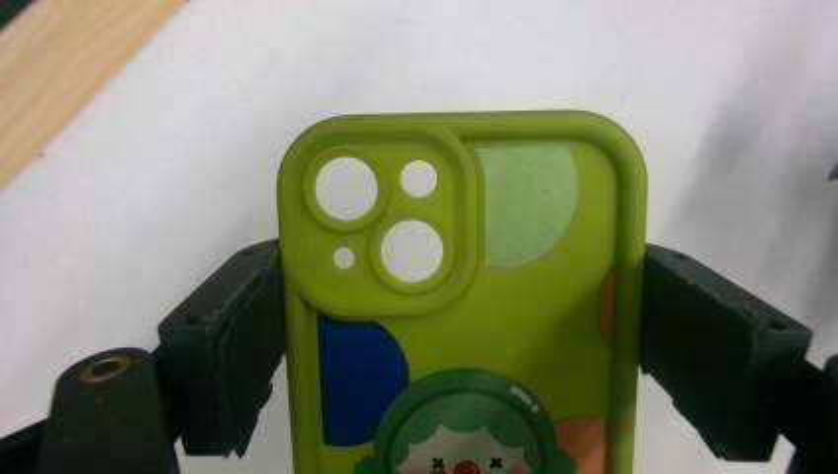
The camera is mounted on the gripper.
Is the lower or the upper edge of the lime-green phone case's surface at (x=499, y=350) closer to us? Upper.
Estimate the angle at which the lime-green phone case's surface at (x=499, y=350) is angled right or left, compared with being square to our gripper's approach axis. 1° right.
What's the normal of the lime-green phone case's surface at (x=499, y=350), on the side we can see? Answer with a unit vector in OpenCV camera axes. (0.01, 0.11, -0.99)
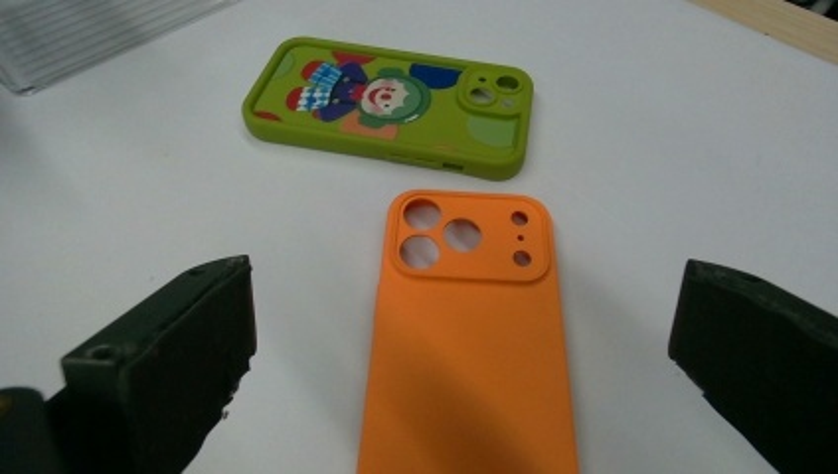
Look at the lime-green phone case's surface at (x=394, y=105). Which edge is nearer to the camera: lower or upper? Lower.
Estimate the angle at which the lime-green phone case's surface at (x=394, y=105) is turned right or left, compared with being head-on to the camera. 3° left.
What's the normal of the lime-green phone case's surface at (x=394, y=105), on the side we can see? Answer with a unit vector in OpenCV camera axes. (0.00, -0.51, -0.86)
